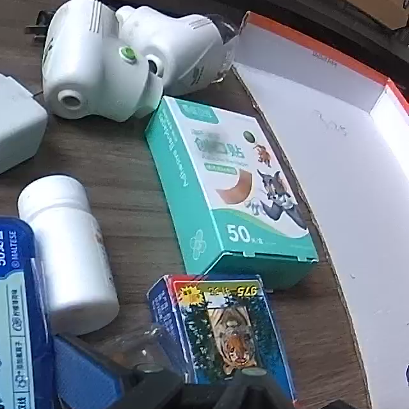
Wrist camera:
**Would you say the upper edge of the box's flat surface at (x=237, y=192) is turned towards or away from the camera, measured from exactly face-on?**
Away from the camera

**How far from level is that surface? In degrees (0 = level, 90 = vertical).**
1 deg

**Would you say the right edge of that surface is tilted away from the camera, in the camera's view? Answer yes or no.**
Yes

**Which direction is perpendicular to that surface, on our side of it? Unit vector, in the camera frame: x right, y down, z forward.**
(0.50, -0.60, -0.62)

